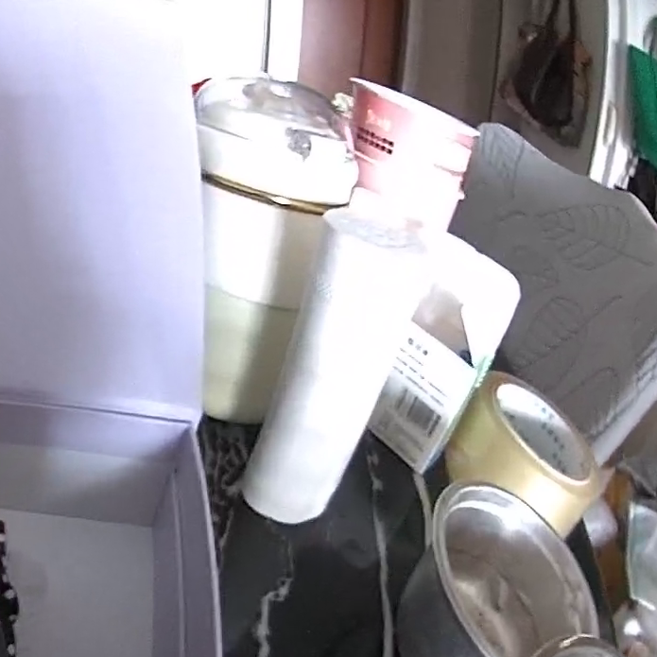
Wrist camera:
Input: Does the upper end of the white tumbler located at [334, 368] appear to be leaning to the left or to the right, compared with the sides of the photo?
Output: To the right
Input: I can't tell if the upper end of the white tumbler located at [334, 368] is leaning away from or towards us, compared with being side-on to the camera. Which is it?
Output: Towards us
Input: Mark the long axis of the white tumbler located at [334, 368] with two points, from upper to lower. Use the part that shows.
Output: [382, 213] and [269, 518]
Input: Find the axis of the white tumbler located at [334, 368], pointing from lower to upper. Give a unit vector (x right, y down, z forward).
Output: x=0.33, y=-0.85, z=-0.41
